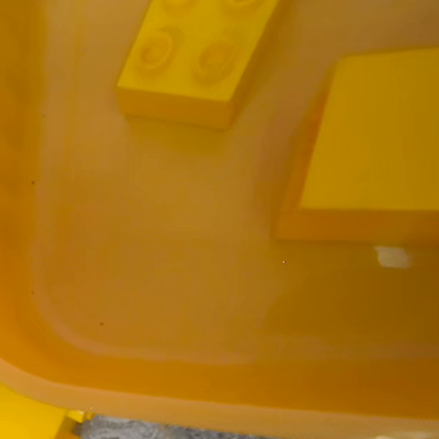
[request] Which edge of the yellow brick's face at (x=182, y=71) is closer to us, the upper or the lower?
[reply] Lower
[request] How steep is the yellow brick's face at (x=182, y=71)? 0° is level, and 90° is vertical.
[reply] 1 deg
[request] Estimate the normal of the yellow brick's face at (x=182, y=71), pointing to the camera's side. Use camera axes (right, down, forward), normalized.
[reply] x=0.01, y=-0.26, z=-0.97
